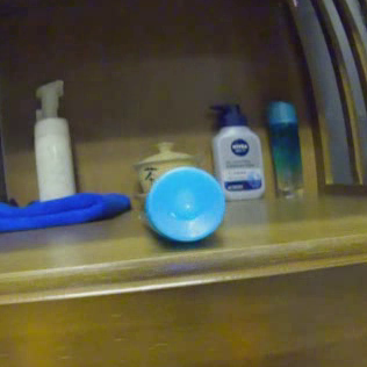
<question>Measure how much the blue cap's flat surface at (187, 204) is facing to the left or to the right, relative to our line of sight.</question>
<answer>8° right</answer>
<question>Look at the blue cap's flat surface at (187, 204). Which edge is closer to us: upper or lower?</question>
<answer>lower</answer>
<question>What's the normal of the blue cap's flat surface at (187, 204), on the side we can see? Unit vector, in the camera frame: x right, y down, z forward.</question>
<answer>[0.13, -0.23, -0.97]</answer>
